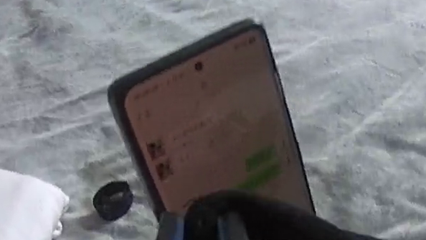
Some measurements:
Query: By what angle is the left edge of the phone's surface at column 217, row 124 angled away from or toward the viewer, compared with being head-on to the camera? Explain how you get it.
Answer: Normal (right, down, forward): [0.52, 0.16, -0.84]
Result: 32° toward
